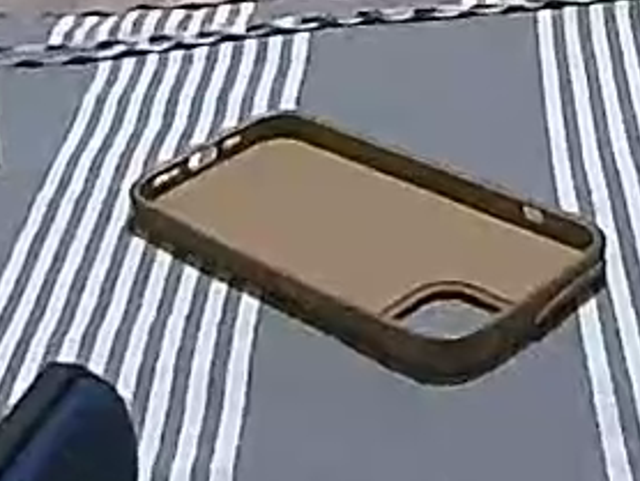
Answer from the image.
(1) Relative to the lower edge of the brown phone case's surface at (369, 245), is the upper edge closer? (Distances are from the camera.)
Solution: no
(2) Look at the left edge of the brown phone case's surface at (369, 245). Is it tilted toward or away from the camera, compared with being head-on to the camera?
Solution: away
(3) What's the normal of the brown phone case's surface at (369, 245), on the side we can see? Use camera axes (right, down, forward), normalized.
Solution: [-0.12, -0.85, -0.51]
